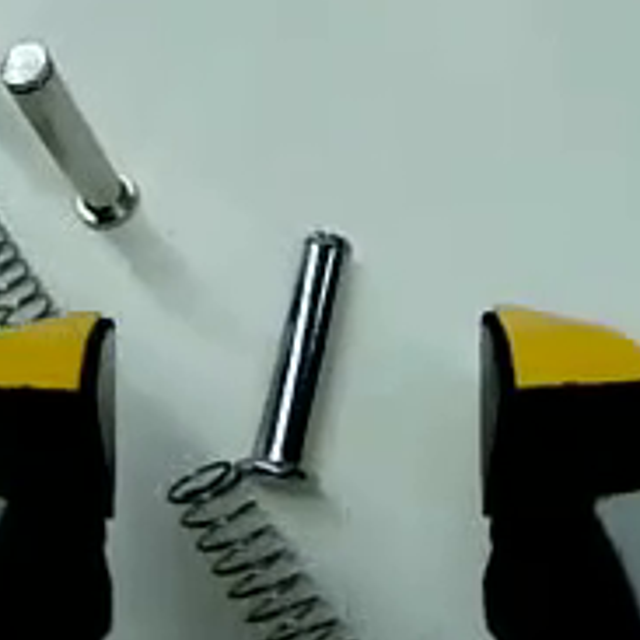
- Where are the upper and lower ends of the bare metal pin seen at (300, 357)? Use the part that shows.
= (328, 232) and (270, 481)
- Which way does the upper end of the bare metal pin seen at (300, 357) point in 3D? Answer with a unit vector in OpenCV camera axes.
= (0.19, -0.93, 0.33)
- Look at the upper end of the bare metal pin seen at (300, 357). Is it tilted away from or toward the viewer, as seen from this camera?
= Away.
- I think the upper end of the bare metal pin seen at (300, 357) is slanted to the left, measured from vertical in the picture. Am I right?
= No.
